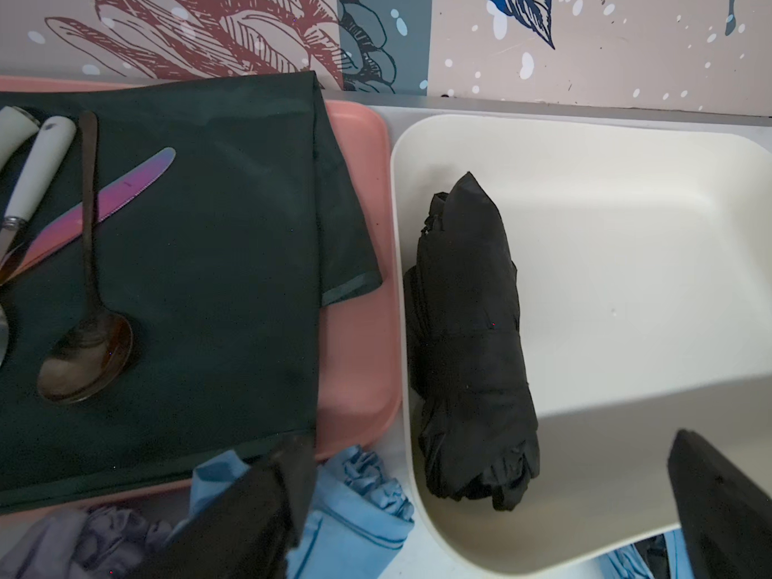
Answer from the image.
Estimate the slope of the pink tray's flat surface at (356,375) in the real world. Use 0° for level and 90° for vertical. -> 3 degrees.
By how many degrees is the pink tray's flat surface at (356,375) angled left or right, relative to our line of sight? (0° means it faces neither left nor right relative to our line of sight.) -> Left by 5 degrees.
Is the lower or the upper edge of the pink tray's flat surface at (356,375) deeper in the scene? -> The upper edge.
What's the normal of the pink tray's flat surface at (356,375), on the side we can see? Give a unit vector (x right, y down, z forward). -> [-0.02, -0.37, -0.93]
